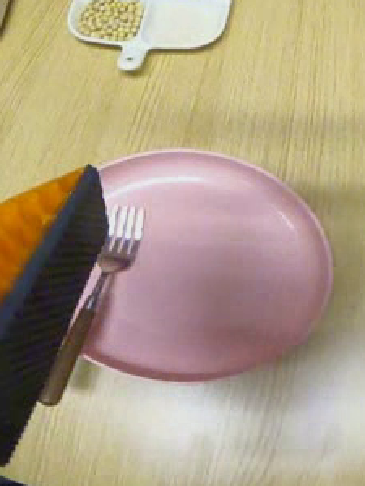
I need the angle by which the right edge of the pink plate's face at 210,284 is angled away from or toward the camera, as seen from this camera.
Toward by 6°.
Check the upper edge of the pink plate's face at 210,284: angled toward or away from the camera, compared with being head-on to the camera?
Away.
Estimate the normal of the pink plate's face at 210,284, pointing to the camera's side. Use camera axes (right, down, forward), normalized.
x=-0.14, y=-0.24, z=-0.96
